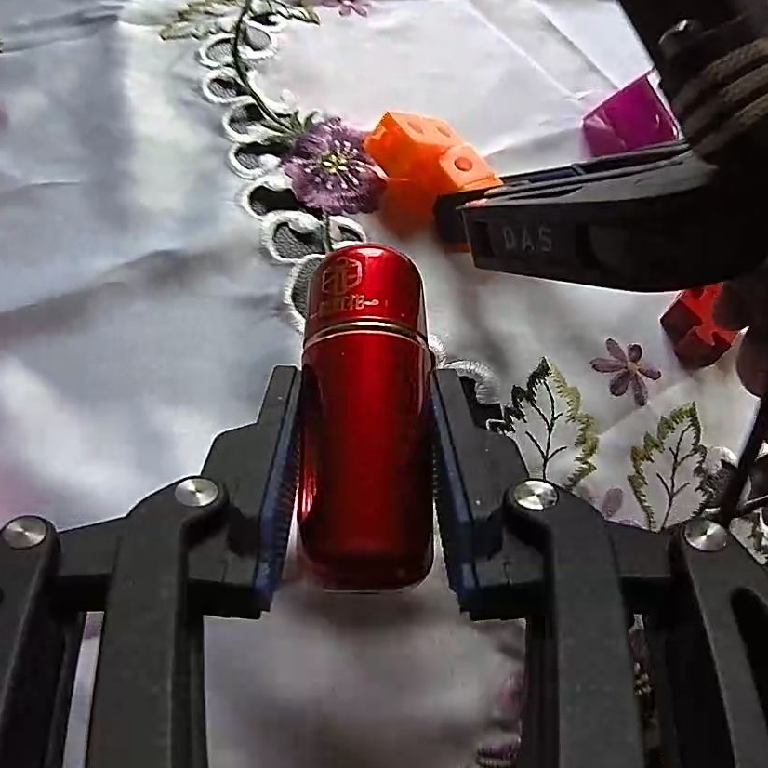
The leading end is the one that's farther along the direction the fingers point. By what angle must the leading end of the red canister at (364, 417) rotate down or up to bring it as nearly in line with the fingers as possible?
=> turn it 38 degrees down
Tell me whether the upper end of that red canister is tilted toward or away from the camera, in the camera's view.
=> away from the camera
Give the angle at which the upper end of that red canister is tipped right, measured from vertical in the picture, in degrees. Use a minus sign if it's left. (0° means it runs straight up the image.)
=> 1
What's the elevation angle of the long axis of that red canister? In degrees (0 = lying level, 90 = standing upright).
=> 3 degrees
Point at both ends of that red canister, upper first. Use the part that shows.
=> (367, 244) and (361, 590)
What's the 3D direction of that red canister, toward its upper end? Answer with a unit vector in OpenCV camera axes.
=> (0.00, -0.93, 0.37)
